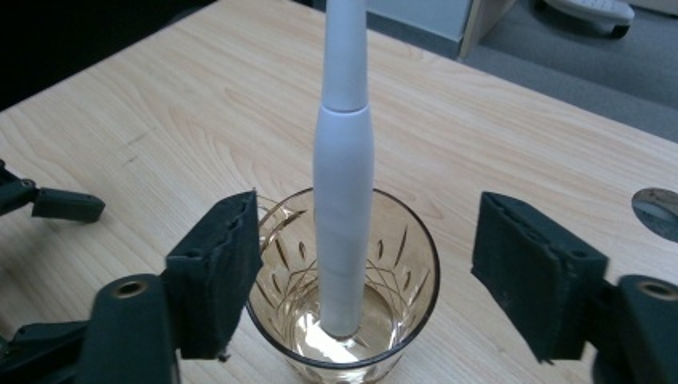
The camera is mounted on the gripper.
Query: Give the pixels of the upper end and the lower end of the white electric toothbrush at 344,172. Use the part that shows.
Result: 347,0 and 341,336
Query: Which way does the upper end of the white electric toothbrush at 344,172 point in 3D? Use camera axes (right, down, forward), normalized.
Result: x=0.01, y=-0.78, z=-0.62
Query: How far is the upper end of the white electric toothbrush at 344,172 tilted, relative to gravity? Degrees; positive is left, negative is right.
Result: -2
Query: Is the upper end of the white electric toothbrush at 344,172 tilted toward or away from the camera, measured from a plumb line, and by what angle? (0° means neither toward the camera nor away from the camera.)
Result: 15 degrees away
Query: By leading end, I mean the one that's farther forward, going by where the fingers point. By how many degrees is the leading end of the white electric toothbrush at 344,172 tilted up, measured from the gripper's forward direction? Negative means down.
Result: -69
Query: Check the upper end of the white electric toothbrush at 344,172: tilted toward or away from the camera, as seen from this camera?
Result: toward
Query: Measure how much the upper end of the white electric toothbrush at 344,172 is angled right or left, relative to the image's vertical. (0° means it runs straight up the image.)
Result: 1 degree right
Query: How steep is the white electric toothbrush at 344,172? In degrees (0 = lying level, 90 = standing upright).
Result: 75 degrees
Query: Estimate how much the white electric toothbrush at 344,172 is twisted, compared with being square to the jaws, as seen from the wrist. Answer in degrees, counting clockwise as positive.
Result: 0
